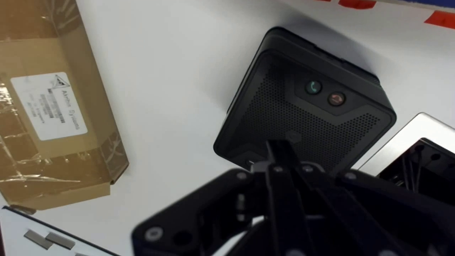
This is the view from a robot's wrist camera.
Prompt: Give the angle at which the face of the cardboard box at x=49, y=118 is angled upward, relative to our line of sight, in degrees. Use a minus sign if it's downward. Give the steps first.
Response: Normal (right, down, forward): (0.30, 0.48, -0.82)
Result: -28

